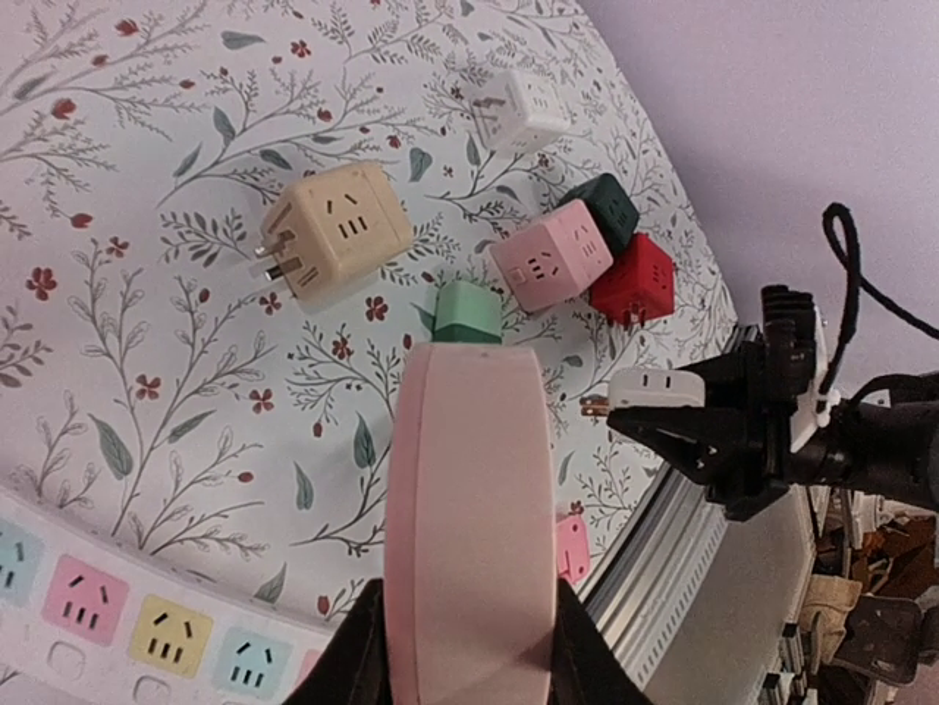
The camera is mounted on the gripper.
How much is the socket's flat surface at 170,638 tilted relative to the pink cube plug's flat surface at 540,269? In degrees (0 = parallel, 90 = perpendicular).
89 deg
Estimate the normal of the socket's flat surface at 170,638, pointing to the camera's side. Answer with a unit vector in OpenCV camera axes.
[0.61, -0.18, -0.77]
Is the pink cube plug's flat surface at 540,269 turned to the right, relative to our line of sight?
no
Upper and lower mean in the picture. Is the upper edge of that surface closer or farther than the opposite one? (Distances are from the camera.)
closer
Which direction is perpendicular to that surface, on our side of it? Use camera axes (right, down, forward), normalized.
[-0.59, 0.52, -0.62]
